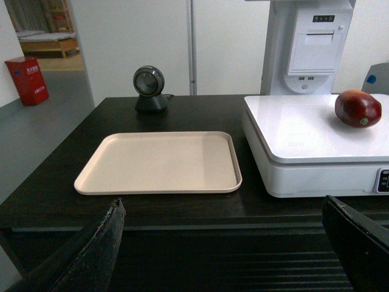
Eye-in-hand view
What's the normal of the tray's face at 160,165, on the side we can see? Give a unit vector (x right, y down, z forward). [-0.04, -0.87, -0.50]
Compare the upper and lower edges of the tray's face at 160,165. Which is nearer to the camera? The lower edge.
